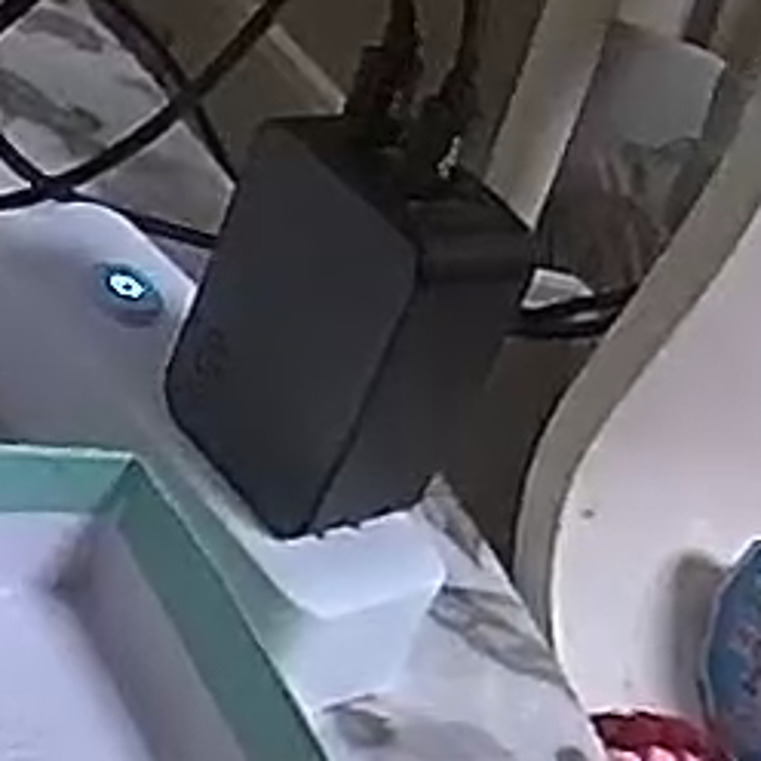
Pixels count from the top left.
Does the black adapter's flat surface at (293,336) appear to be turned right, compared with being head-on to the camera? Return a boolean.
false
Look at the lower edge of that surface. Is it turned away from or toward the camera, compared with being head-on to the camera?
away
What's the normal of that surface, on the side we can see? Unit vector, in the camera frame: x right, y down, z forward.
(-0.60, 0.16, -0.78)
